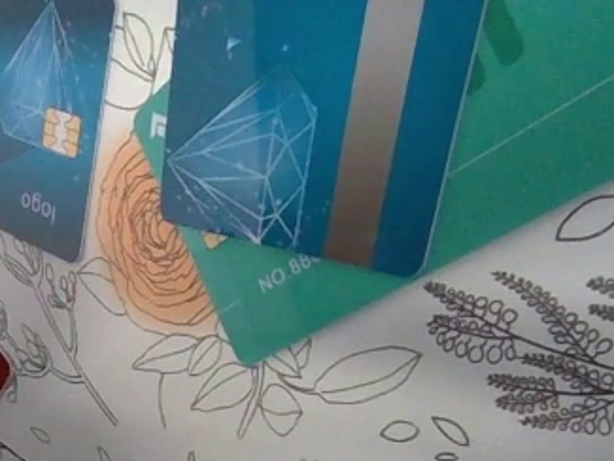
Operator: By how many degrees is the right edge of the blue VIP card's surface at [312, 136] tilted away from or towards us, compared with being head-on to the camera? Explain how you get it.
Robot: Normal (right, down, forward): x=-0.52, y=0.07, z=-0.85
Result: 31° towards us
